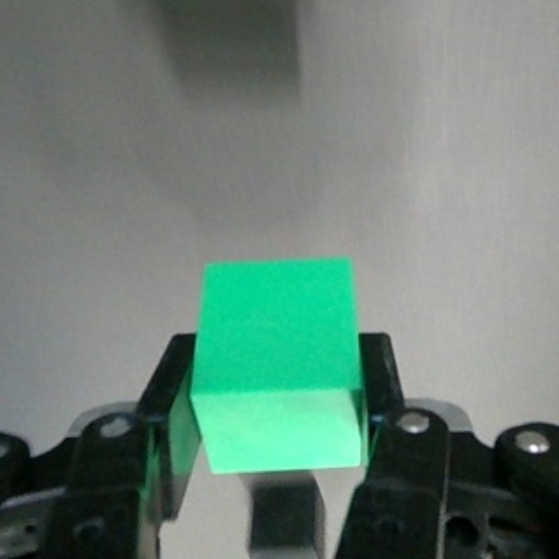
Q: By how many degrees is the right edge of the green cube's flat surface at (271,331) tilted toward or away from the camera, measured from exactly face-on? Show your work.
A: Normal (right, down, forward): (-0.09, -0.64, -0.76)
Result: 7° toward the camera
